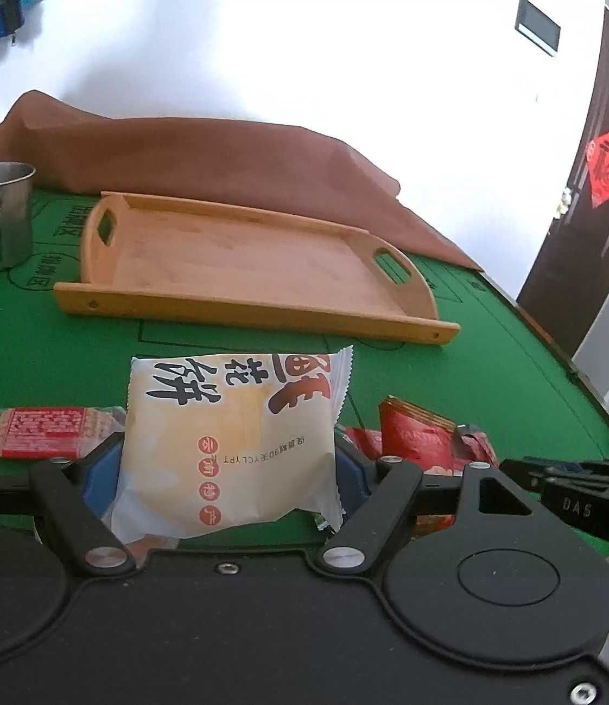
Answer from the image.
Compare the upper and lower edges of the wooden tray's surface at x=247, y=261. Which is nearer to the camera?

the lower edge

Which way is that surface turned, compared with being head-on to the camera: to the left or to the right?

to the right

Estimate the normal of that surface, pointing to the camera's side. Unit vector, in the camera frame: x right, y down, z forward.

x=0.31, y=-0.76, z=-0.57

